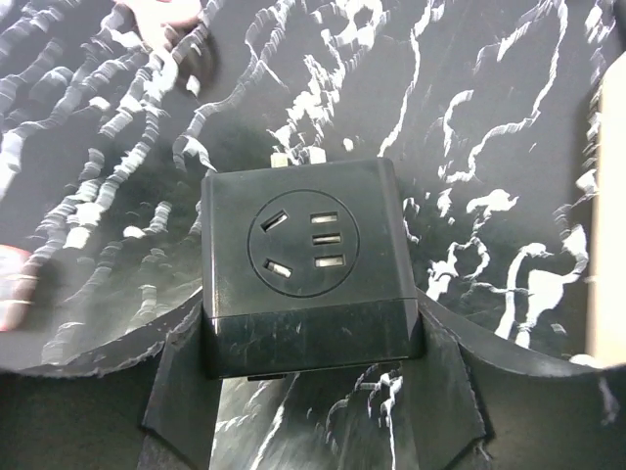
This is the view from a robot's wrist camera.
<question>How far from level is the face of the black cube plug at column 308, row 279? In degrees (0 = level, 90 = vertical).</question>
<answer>3 deg</answer>
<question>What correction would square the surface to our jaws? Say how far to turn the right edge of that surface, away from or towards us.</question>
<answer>turn it 2 deg away from us</answer>
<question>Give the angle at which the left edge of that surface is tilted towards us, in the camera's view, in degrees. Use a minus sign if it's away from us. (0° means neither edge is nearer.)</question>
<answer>-3</answer>
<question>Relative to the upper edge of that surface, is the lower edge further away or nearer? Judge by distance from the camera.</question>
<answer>nearer</answer>
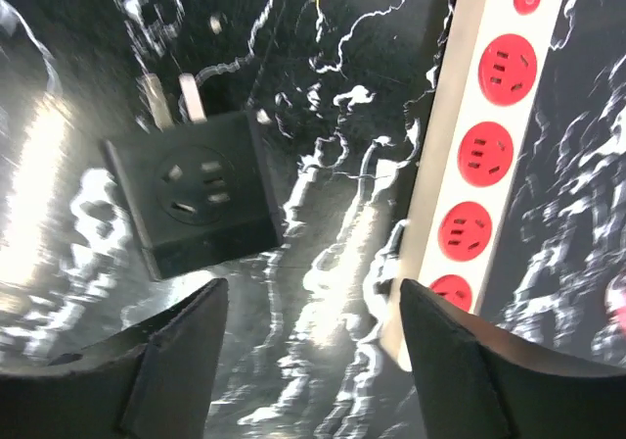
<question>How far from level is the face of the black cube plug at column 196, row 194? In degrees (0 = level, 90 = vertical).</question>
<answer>0 deg</answer>
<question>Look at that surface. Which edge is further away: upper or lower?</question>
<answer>lower</answer>
